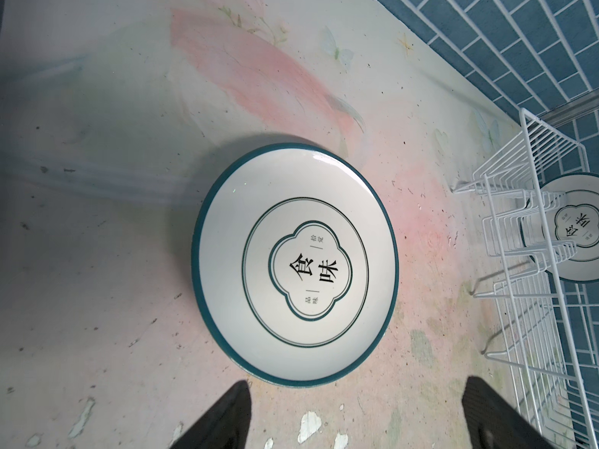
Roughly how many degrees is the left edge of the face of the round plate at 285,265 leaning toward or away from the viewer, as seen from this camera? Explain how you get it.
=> Normal (right, down, forward): x=0.43, y=-0.23, z=-0.87
Result: 23° toward
